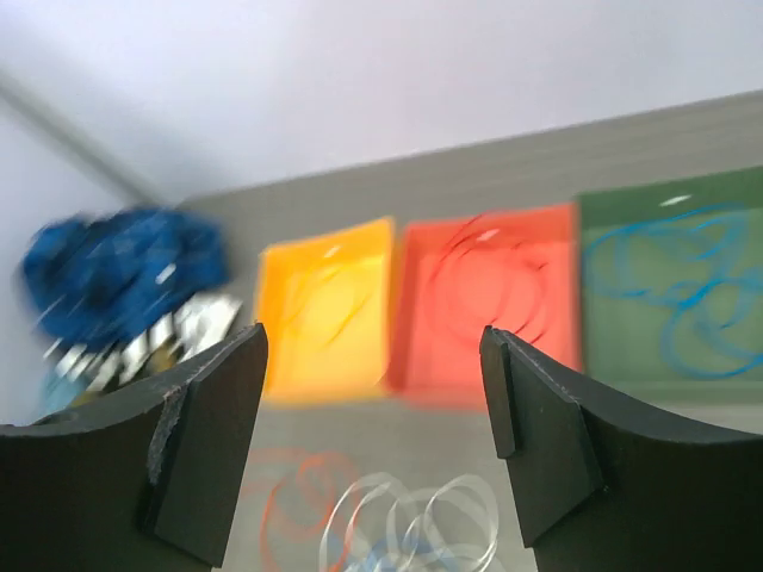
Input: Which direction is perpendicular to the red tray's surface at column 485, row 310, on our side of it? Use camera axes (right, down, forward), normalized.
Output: [-0.40, -0.43, -0.81]
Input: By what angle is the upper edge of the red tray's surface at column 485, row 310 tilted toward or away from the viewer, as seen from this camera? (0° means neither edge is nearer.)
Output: Away by 23°
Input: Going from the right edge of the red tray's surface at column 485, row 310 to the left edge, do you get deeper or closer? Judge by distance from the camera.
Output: Deeper
